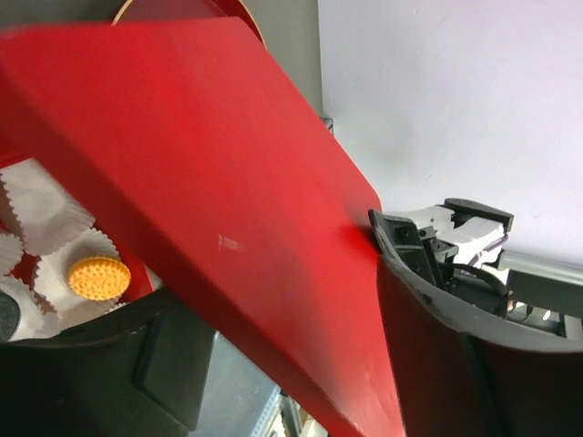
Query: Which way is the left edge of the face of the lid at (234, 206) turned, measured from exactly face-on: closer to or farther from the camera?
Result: closer to the camera
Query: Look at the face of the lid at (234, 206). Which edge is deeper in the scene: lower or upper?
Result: the upper edge
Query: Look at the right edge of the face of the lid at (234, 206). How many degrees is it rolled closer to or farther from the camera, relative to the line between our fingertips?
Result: 54 degrees farther from the camera
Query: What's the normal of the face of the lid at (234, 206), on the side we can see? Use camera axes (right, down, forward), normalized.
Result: x=0.79, y=-0.46, z=-0.41
